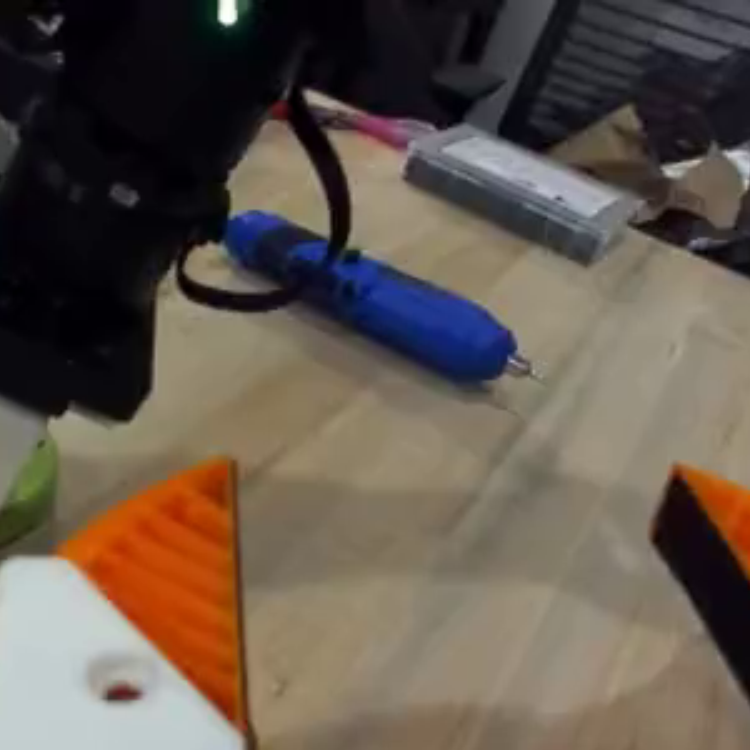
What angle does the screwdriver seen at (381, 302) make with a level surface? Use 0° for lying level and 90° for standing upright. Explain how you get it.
Ends: left (228, 223); right (538, 382)
Axis, right to left (right, down, forward): x=-0.84, y=-0.47, z=0.29
Up: x=0.31, y=-0.81, z=-0.49
Result: 1°
